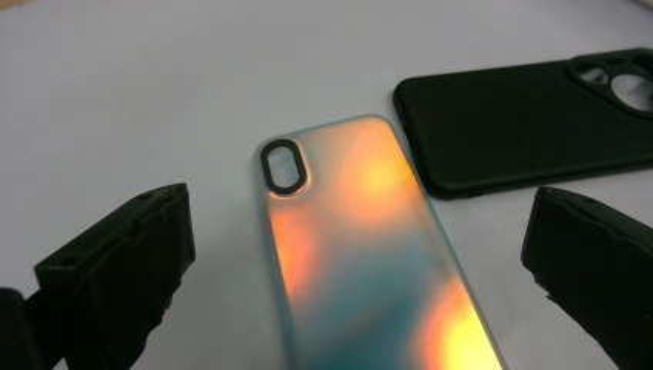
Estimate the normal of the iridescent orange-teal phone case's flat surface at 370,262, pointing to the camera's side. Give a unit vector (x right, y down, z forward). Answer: [0.01, -0.46, -0.89]
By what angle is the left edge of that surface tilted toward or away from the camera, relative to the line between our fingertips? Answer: 0 degrees
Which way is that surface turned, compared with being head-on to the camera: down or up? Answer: up
